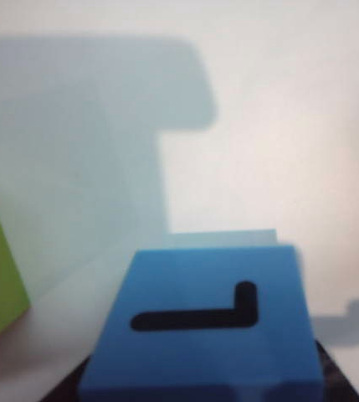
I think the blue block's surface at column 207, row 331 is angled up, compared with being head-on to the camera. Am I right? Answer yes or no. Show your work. Normal (right, down, forward): (-0.09, -0.91, -0.41)
Result: Yes.
